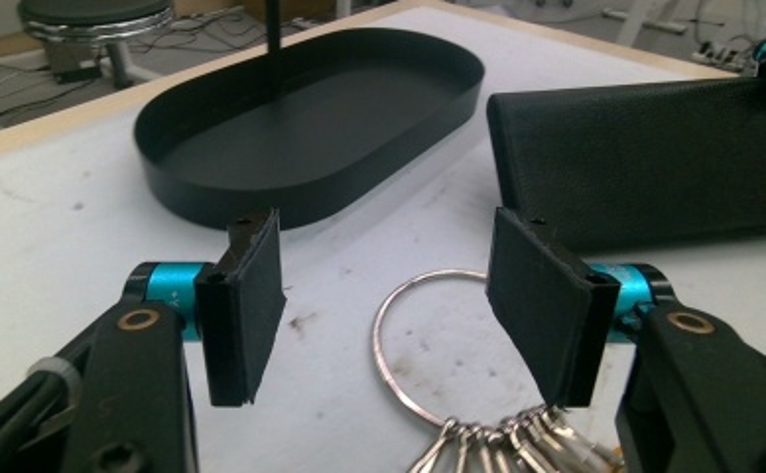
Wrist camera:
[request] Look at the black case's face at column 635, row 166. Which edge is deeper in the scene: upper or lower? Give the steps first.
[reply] Normal (right, down, forward): [0.13, -0.12, -0.98]
Result: The upper edge
